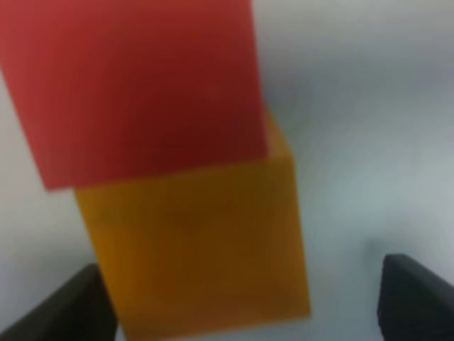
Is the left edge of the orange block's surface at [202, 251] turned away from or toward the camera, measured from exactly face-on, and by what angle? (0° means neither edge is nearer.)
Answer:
Toward by 3°.
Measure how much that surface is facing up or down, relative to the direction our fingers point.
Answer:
Down by 1°.
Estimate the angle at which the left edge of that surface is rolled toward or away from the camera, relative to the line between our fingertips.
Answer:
Toward by 5°.
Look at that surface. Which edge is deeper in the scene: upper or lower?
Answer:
Lower.
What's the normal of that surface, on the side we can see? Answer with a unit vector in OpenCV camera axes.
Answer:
x=0.09, y=0.39, z=-0.91
